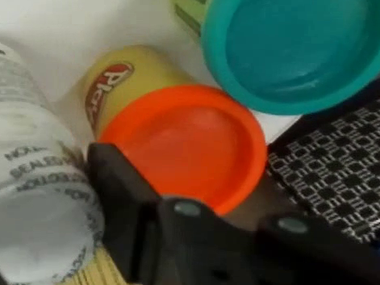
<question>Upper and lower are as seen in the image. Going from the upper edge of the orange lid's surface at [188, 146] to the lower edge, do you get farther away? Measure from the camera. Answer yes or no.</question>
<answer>yes</answer>
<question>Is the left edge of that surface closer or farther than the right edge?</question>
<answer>closer</answer>
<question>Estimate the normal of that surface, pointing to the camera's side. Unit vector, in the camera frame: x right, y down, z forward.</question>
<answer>(0.34, 0.48, -0.81)</answer>
